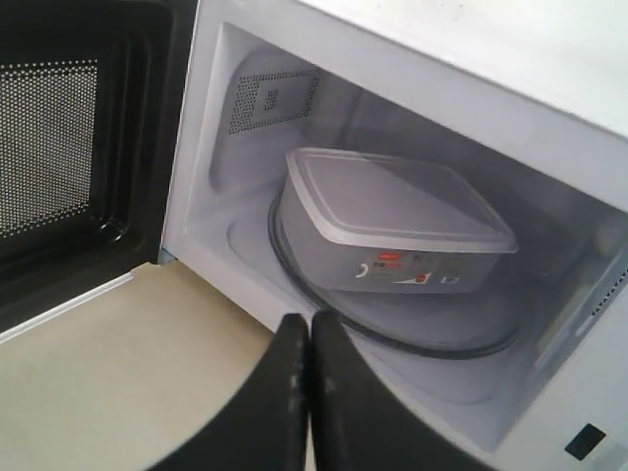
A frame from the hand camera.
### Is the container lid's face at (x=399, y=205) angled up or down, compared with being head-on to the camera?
Up

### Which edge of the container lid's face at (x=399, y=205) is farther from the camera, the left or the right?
The right edge

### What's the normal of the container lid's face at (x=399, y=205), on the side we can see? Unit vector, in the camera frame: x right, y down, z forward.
(0.26, -0.80, -0.54)

